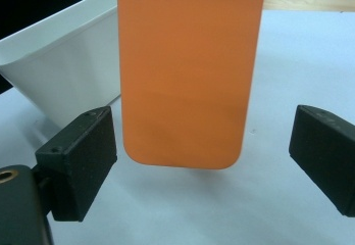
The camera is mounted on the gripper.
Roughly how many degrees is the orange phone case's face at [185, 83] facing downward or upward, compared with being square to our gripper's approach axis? Down by 2 deg.
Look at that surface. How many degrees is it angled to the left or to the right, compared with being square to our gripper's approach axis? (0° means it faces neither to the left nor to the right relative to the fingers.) Left by 4 deg.
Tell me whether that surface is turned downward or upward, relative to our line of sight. Down.
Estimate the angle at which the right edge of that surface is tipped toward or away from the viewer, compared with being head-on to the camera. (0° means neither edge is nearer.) Toward by 5 deg.
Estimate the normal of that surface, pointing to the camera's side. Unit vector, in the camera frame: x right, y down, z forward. x=-0.11, y=0.34, z=-0.93
